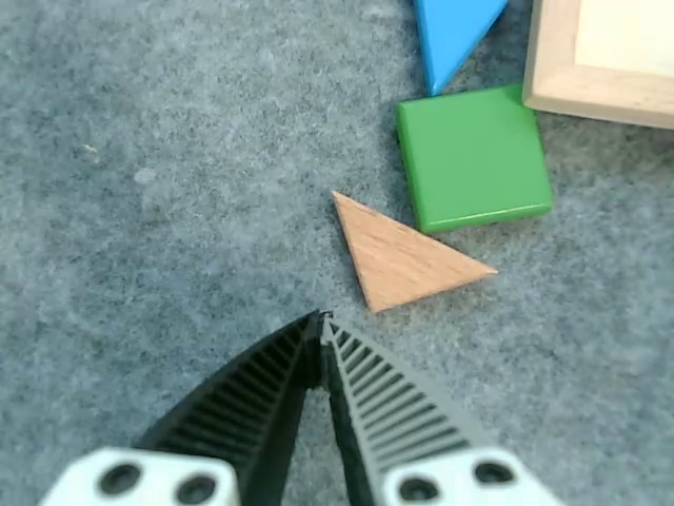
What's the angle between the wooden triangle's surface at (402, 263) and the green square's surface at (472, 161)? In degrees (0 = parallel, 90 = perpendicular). 3 deg
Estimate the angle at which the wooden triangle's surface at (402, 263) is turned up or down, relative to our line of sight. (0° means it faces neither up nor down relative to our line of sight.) up by 3 deg
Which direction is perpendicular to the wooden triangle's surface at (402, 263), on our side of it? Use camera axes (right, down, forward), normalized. x=-0.07, y=-0.07, z=-1.00
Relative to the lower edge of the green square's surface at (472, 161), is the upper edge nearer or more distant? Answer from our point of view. more distant
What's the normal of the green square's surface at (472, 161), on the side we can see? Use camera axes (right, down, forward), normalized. x=-0.03, y=-0.09, z=-1.00
